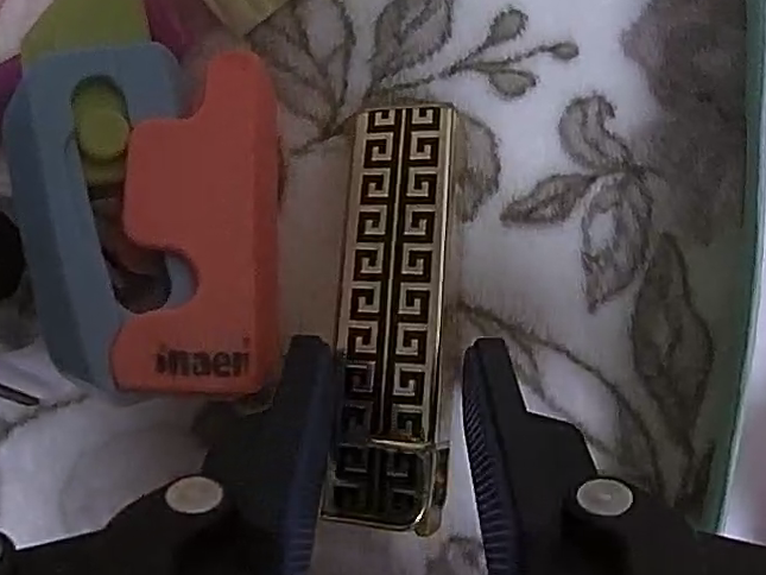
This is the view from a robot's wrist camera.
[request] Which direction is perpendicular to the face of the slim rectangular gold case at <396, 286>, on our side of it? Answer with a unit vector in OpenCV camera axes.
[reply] [-0.11, -0.28, -0.95]
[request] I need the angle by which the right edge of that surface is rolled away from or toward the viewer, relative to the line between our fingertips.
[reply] toward the viewer by 6 degrees
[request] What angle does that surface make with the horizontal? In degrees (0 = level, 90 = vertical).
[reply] 7 degrees
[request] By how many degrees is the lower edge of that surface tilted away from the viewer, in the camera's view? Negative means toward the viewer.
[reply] -17
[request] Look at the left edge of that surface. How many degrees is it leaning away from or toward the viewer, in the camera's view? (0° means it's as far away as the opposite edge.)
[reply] away from the viewer by 6 degrees
